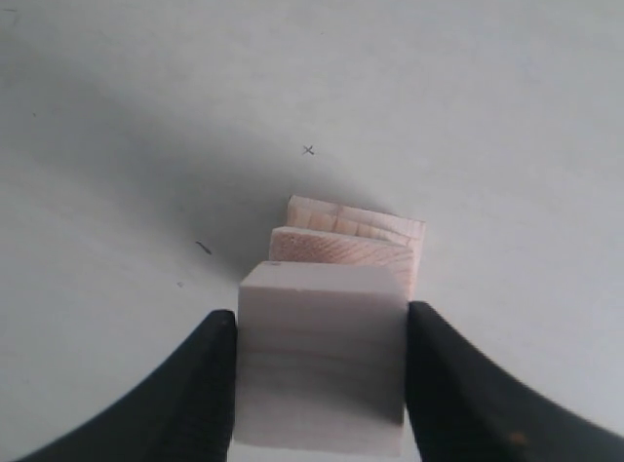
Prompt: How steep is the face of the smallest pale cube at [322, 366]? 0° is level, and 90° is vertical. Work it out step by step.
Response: Normal (right, down, forward): x=-0.03, y=0.05, z=-1.00
Up: x=-0.07, y=0.02, z=-1.00
Result: 3°

